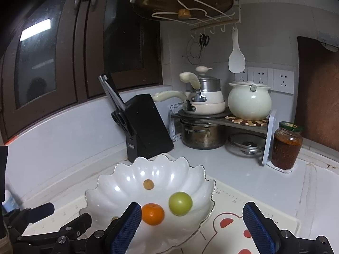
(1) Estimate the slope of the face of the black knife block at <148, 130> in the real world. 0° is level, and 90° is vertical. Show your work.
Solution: Normal (right, down, forward): x=0.66, y=0.14, z=-0.74
Up: x=-0.11, y=-0.95, z=-0.28
Result: 90°
